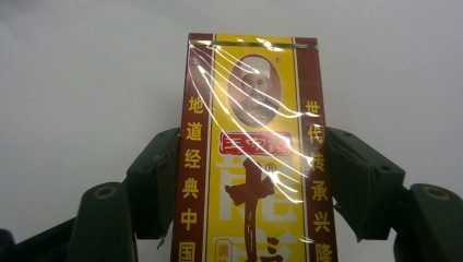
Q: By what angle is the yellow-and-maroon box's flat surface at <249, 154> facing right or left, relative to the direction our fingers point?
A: 0°.
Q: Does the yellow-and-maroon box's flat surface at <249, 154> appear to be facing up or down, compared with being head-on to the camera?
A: Up.
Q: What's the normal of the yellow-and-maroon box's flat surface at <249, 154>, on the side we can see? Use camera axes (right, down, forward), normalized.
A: [0.02, -0.29, -0.96]
